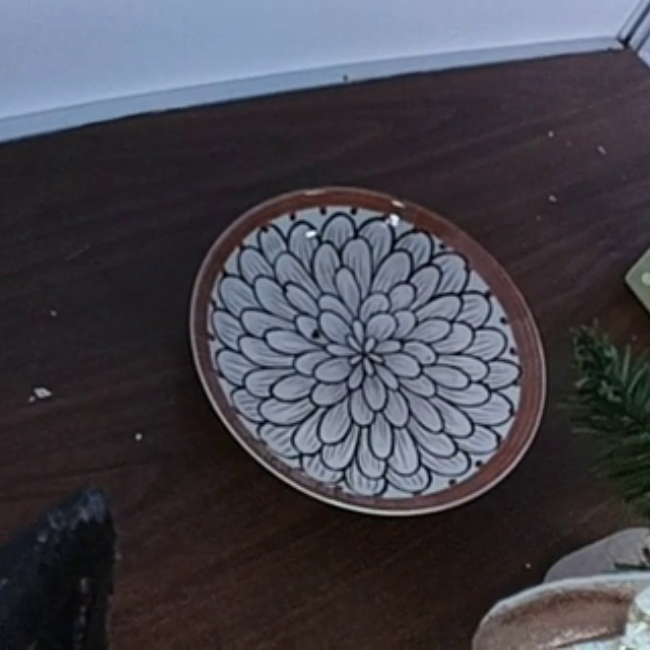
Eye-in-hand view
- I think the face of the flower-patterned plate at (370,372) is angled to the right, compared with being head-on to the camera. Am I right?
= Yes
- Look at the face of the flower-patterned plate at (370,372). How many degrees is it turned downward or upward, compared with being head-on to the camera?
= 27 degrees up
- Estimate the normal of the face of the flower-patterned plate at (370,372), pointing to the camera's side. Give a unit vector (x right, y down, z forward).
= x=0.27, y=-0.49, z=-0.83
